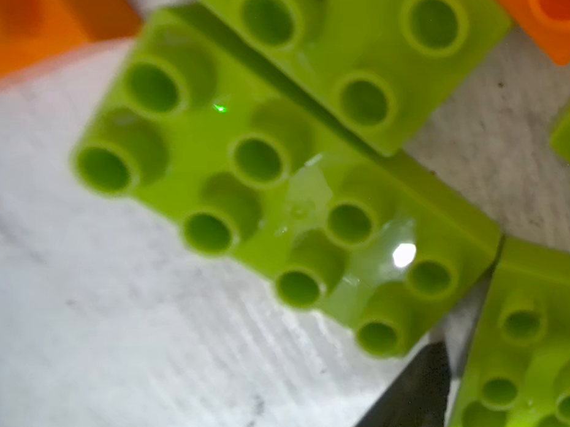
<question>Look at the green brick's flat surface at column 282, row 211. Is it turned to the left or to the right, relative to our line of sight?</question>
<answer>left</answer>
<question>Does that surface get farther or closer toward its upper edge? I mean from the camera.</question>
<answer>closer</answer>
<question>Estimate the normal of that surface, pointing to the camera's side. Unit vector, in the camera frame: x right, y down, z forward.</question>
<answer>[-0.48, 0.43, -0.77]</answer>
